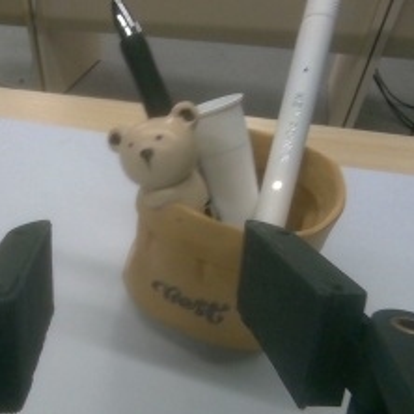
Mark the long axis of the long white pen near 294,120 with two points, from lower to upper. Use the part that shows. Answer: 269,223 and 323,0
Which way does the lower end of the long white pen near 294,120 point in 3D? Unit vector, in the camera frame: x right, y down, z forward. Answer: x=-0.23, y=0.97, z=-0.10
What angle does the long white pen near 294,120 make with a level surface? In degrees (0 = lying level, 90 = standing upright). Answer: 44°
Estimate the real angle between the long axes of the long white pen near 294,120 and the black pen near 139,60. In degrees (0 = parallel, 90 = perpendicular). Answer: 38°
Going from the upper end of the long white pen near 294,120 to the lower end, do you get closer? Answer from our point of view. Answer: yes
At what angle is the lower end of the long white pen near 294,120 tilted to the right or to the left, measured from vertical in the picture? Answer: left by 14°
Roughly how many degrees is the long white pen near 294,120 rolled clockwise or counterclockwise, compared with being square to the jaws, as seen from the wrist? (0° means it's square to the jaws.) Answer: CW by 14°
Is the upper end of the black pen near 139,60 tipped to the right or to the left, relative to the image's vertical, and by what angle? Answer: left by 23°
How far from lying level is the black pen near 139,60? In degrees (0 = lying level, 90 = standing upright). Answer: 45°
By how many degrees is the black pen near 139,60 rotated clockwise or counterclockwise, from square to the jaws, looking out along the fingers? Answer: CCW by 25°
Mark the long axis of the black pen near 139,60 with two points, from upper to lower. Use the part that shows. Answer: 114,0 and 163,115
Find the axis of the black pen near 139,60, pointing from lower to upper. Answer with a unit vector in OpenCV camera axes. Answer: x=-0.38, y=-0.92, z=-0.09
